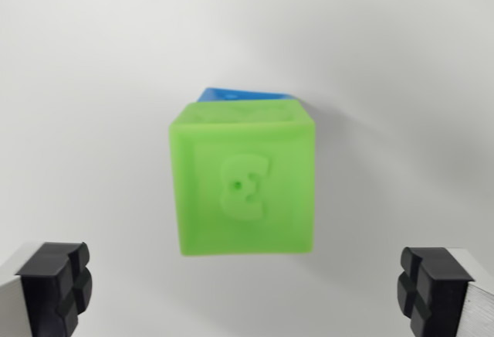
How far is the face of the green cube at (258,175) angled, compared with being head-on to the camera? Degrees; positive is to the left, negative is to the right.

-5

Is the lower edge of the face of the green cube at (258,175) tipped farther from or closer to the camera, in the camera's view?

farther from the camera

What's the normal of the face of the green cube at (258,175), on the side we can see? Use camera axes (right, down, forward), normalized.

[0.05, 0.31, -0.95]

